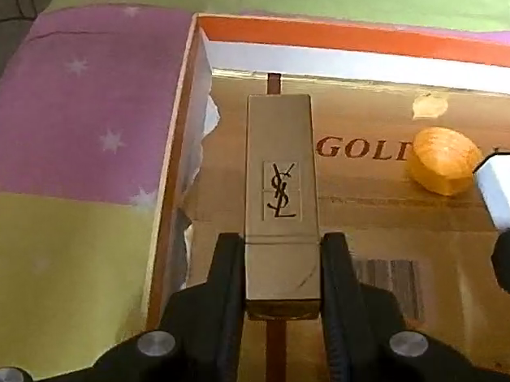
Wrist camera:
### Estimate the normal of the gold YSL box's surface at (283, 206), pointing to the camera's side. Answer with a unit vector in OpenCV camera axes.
x=-0.05, y=-0.47, z=-0.88

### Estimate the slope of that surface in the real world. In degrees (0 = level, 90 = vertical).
9°.

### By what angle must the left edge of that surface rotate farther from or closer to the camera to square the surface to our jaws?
Turn it 1° closer to the camera.

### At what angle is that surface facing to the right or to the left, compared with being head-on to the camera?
0°.

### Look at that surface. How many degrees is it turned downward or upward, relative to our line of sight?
26° upward.

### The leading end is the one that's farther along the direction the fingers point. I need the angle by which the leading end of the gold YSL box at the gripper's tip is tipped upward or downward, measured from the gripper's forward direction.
38° upward.

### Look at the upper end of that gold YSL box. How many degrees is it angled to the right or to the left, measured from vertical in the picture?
0°.

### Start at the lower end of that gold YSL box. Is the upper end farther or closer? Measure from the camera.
Farther.

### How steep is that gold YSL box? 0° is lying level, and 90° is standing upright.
6°.

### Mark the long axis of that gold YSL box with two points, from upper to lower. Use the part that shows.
(282, 94) and (282, 319)

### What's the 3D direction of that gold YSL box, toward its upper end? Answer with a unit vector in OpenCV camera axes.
x=0.03, y=-0.88, z=0.47

